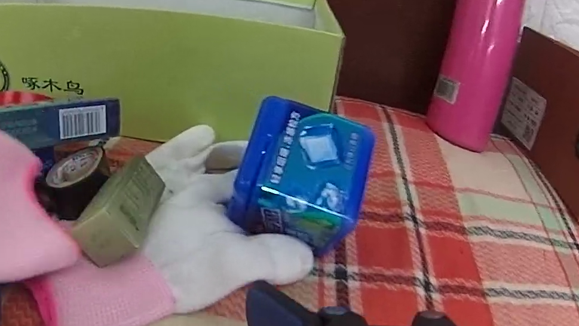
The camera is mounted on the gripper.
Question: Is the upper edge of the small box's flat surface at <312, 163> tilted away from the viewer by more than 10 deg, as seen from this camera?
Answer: yep

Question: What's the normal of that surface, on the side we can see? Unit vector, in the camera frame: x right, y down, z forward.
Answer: (0.15, -0.42, -0.89)

